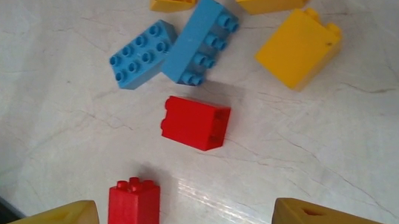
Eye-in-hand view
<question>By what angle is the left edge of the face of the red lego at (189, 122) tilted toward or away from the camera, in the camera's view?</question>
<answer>Away by 29 deg.</answer>
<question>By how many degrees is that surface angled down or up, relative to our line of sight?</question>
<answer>Down by 2 deg.</answer>
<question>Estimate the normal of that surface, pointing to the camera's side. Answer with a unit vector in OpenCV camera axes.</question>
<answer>(-0.46, 0.00, -0.89)</answer>
